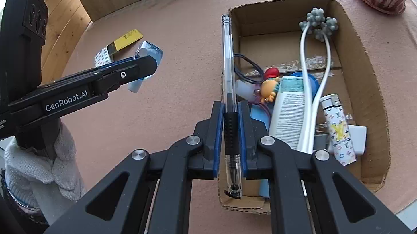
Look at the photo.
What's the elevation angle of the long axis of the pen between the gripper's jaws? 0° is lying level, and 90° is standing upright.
11°
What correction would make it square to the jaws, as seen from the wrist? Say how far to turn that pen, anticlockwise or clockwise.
Turn it clockwise by 3°
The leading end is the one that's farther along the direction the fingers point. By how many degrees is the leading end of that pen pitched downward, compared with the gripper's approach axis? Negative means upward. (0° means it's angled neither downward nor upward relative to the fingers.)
-52
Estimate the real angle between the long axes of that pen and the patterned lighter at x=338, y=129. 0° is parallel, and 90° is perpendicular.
12°
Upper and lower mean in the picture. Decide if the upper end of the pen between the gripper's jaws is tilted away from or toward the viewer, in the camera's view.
Away
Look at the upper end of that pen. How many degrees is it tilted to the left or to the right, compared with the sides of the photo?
Left by 2°
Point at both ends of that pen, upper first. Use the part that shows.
x=226, y=14 and x=234, y=198
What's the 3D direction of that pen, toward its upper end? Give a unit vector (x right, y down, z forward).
x=-0.01, y=-1.00, z=0.10
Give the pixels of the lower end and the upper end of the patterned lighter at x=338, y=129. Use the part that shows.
x=346, y=165 and x=327, y=94
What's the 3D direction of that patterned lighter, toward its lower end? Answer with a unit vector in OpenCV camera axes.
x=0.05, y=0.95, z=-0.30
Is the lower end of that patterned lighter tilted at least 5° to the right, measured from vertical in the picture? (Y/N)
Y
